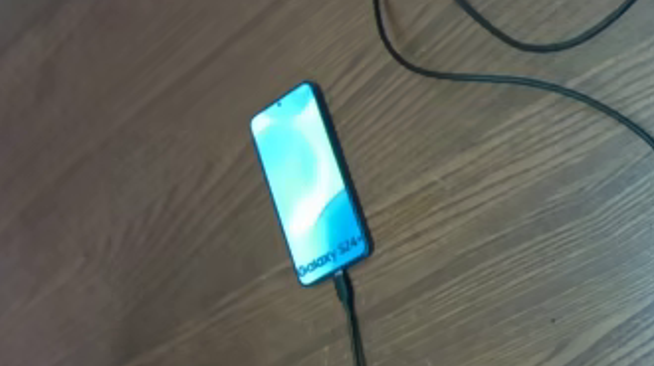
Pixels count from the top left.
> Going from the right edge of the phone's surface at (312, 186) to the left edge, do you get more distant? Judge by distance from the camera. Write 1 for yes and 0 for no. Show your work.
Normal (right, down, forward): (-0.69, -0.09, -0.72)
Result: 1
